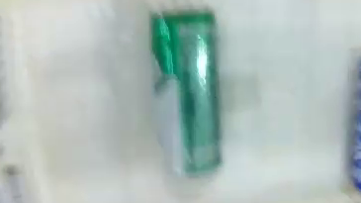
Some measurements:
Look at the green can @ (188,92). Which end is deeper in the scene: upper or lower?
the lower end
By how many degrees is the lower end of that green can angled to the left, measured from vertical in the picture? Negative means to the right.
-3
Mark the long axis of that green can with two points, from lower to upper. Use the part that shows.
(192,175) and (185,10)
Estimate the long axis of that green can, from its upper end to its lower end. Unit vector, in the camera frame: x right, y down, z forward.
(0.05, 0.97, 0.22)
